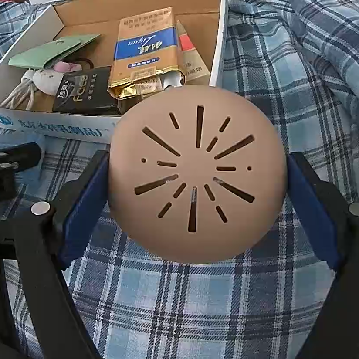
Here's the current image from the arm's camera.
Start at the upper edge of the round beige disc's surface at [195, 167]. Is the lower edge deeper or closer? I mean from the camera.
Closer.
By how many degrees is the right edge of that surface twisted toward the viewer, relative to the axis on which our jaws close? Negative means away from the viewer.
-2
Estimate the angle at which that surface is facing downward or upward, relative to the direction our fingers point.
Up by 43°.
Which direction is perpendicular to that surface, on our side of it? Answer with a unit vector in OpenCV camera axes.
[-0.02, -0.13, -0.99]
